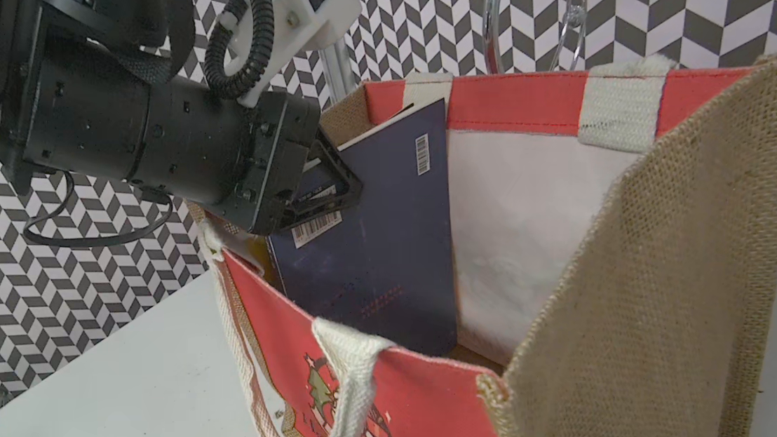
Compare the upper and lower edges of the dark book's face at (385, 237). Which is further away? Lower.
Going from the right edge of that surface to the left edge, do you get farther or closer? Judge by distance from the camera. Closer.
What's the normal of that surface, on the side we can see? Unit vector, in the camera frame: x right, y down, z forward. [0.68, 0.26, -0.69]
